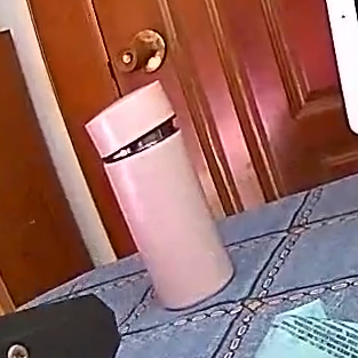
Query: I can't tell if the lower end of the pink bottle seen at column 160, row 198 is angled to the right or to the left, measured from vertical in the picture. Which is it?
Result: Right.
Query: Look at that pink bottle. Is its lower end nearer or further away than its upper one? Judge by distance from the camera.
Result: Further away.
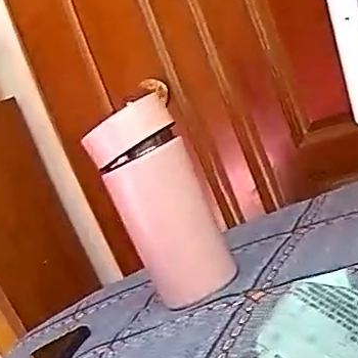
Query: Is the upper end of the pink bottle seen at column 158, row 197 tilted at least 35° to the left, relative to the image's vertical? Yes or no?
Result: No.
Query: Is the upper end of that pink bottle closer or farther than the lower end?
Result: Closer.
